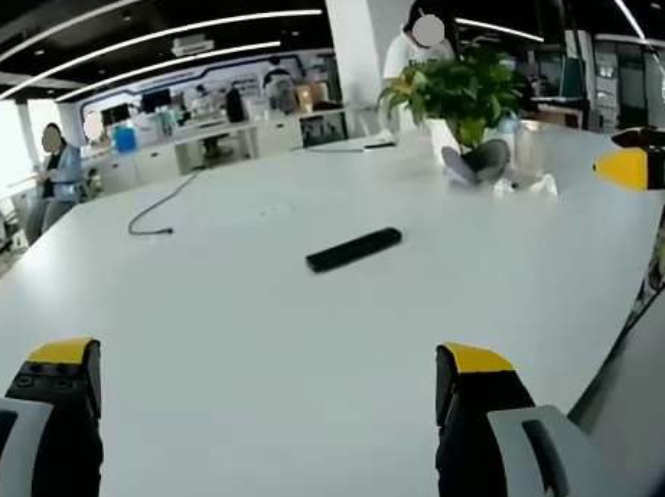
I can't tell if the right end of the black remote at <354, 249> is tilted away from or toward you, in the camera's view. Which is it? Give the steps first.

Ends: right <400, 231>; left <308, 266>
Axis, left to right (right, down, forward): (0.89, -0.31, 0.33)
Result: Away.

